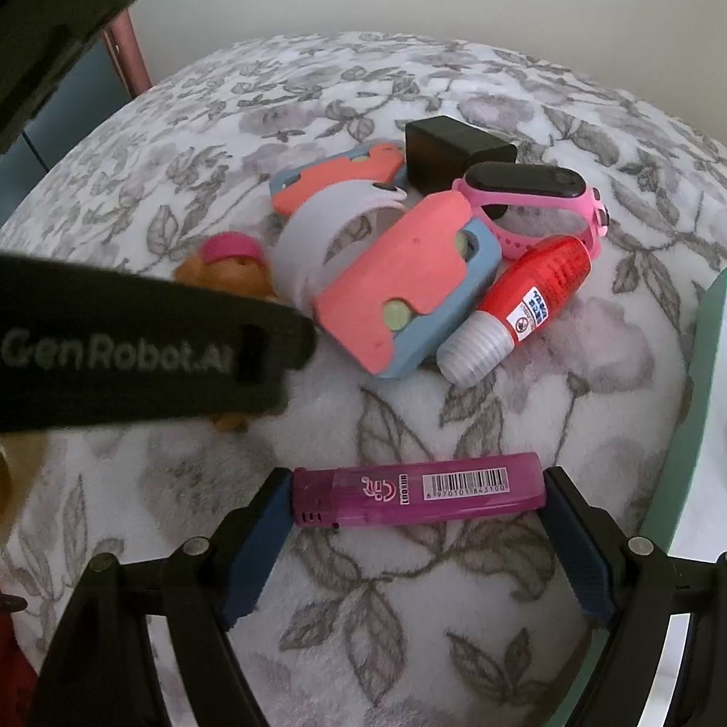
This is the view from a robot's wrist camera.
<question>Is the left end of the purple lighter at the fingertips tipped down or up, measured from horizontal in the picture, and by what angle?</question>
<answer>5° down.</answer>
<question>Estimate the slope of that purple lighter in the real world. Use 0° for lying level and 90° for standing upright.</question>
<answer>2°.</answer>
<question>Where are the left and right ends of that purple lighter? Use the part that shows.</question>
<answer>(x=291, y=502) and (x=543, y=477)</answer>
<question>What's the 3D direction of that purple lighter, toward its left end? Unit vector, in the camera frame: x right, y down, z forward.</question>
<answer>x=-0.99, y=0.09, z=0.11</answer>
